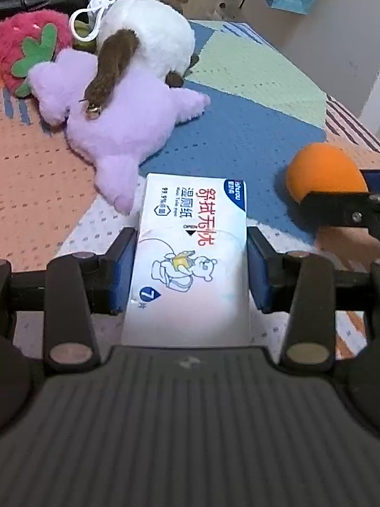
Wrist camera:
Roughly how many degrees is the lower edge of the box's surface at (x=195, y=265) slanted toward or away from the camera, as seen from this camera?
toward the camera by 29°
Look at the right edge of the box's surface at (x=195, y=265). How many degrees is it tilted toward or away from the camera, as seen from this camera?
away from the camera by 4°
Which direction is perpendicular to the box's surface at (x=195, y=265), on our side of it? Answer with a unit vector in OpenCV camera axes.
(0.05, -0.51, -0.86)
